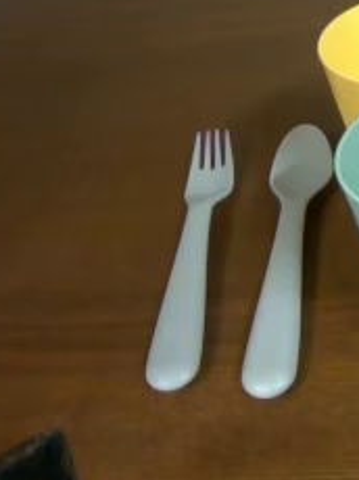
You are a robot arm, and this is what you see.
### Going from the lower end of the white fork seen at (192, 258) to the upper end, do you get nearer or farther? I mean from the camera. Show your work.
Ends: upper (218, 130); lower (165, 391)
Axis, lower to upper (right, down, forward): x=0.15, y=-0.71, z=0.69
Result: farther

